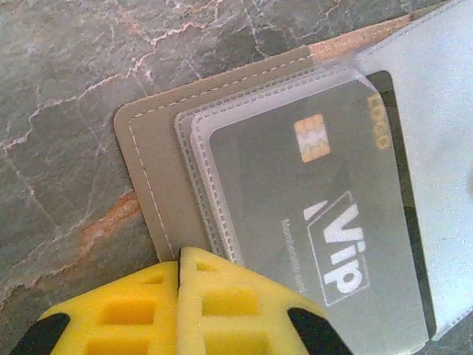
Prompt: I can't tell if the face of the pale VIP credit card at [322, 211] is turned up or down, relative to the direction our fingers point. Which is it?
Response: up

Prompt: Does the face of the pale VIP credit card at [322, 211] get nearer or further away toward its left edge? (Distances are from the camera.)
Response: nearer

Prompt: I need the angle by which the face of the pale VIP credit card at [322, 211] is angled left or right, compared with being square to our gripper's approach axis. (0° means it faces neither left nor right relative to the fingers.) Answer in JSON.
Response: {"direction": "right", "degrees": 15}

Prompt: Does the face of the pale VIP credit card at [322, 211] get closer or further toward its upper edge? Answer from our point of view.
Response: closer

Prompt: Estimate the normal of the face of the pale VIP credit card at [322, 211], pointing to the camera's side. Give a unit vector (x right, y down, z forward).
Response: [0.38, 0.21, -0.90]

